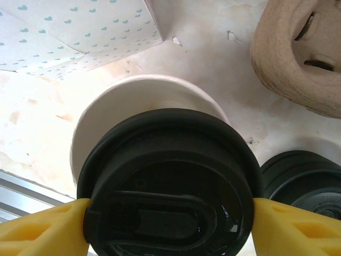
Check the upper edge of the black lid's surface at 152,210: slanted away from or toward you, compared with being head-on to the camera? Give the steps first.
Normal (right, down, forward): x=0.04, y=0.30, z=-0.95
Result: toward

